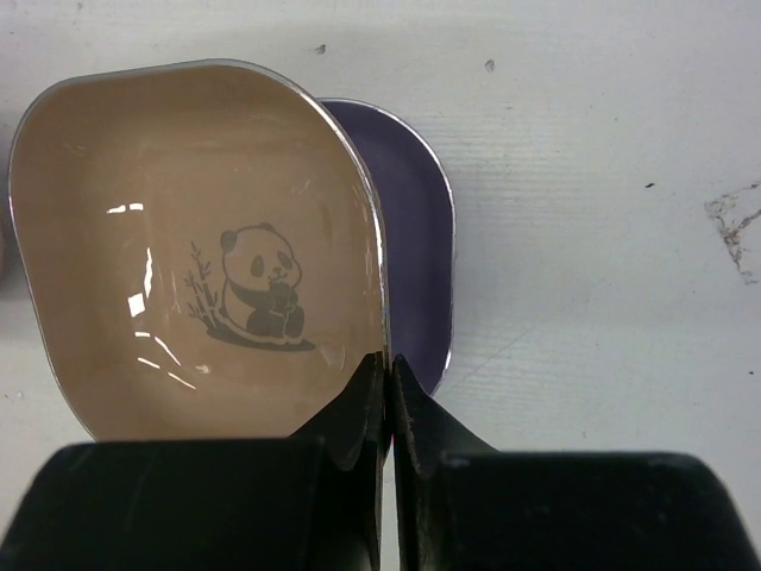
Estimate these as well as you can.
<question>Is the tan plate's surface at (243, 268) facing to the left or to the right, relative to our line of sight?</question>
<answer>left</answer>
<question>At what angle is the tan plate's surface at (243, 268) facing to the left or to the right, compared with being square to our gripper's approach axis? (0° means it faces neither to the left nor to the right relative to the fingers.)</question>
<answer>left by 13 degrees</answer>
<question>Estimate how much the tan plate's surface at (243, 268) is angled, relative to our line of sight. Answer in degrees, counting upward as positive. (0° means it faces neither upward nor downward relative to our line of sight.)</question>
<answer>-12</answer>
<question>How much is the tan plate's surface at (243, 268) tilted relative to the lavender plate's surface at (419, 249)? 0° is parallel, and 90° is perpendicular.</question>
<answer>11 degrees</answer>
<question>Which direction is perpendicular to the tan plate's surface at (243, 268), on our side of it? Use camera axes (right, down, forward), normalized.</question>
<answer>x=-0.20, y=0.22, z=-0.95</answer>
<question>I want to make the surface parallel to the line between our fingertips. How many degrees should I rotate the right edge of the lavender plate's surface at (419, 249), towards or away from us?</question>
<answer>turn it away from us by 1 degree</answer>
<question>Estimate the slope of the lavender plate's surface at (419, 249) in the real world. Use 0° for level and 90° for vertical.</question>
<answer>10 degrees</answer>
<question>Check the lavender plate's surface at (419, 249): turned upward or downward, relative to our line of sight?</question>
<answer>down</answer>
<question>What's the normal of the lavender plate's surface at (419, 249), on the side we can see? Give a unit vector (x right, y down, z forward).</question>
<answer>x=-0.04, y=0.33, z=-0.94</answer>
